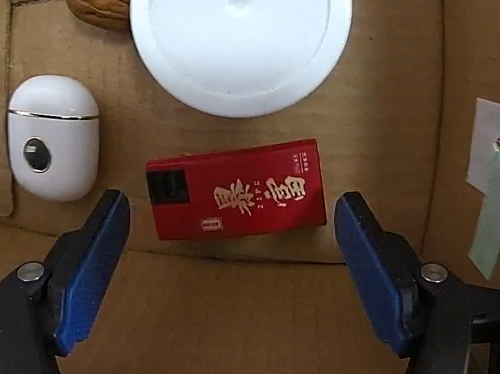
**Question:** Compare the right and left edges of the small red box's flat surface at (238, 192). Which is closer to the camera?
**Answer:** right

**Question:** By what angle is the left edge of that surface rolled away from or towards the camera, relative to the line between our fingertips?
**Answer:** away by 10°

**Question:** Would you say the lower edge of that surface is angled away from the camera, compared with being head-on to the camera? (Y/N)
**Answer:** Y

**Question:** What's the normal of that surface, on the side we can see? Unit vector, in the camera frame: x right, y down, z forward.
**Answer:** x=-0.12, y=0.27, z=-0.96

